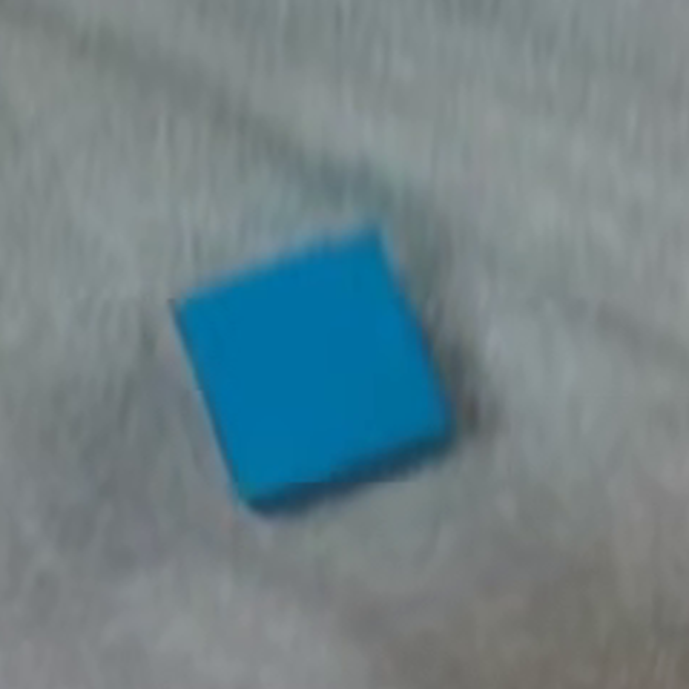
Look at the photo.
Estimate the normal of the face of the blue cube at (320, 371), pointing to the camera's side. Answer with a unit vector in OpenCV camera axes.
x=-0.08, y=-0.18, z=-0.98
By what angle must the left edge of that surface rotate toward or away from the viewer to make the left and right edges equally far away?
Turn it 5° toward the viewer
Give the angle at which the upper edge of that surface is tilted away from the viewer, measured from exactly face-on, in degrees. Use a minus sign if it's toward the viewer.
9
